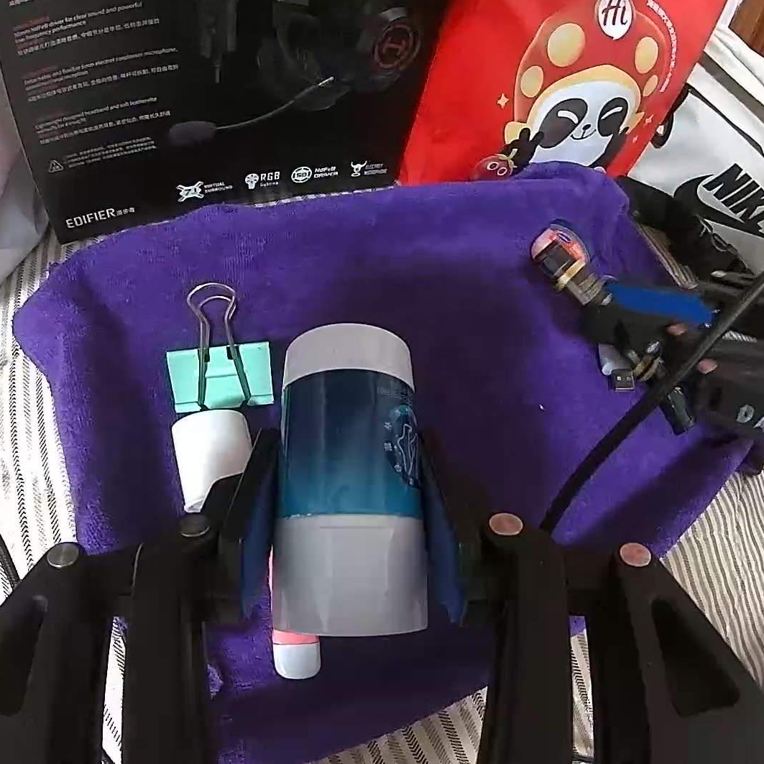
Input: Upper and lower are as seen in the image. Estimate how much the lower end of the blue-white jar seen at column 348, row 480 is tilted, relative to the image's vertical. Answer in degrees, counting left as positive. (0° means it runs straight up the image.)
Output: -2
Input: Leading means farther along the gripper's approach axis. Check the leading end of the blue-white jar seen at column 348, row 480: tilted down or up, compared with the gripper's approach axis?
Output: Up.
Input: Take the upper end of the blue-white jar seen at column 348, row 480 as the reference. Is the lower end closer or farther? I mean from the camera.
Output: Closer.
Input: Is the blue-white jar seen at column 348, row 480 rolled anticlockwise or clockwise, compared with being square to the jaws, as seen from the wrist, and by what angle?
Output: 3° anticlockwise.
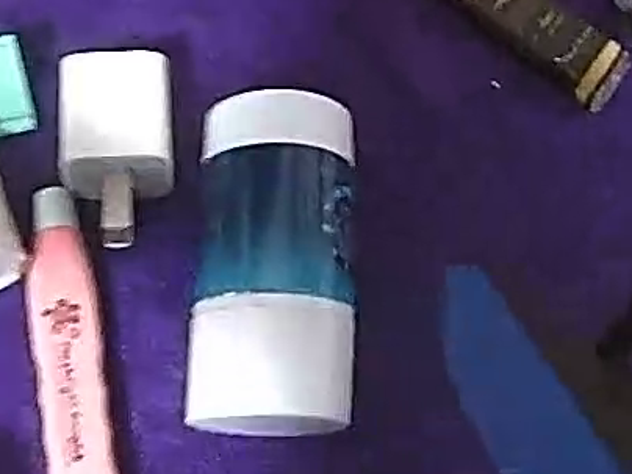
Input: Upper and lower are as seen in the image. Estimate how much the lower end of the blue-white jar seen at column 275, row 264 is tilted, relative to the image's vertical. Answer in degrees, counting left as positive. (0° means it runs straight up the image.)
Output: -1
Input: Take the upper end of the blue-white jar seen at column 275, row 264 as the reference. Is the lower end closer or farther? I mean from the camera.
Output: Closer.
